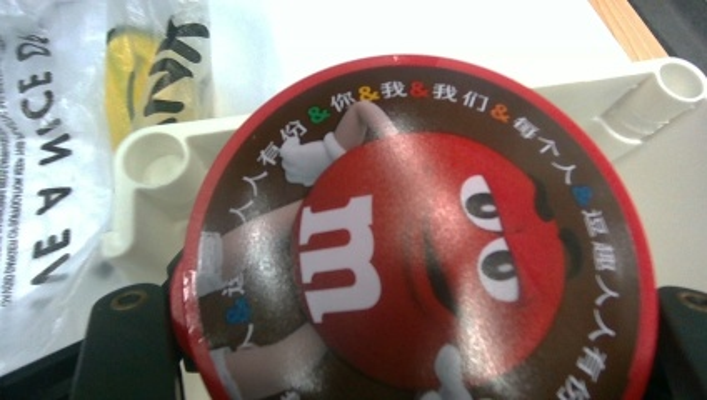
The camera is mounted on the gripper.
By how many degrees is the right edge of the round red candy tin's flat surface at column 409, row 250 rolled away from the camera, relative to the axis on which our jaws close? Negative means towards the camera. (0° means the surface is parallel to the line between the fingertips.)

-1

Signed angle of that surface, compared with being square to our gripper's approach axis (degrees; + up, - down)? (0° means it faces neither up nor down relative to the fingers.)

34

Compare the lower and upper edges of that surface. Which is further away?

upper

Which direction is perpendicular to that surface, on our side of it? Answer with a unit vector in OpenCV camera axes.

(-0.01, -0.28, -0.96)

